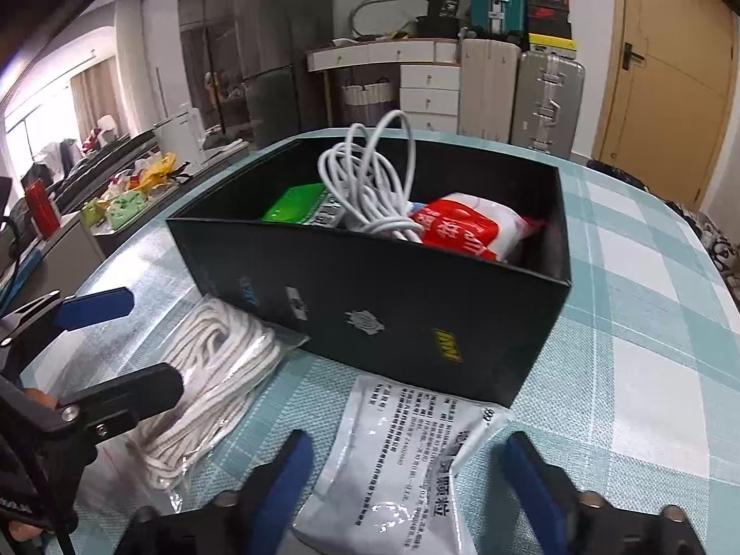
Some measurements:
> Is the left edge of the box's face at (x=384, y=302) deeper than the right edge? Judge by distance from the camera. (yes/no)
yes
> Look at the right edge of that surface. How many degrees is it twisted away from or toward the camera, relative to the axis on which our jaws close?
toward by 20 degrees
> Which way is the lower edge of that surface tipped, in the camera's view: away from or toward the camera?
away
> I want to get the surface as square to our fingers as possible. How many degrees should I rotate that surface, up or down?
turn it up by 37 degrees
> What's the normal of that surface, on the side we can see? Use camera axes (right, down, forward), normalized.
[-0.42, 0.58, -0.70]
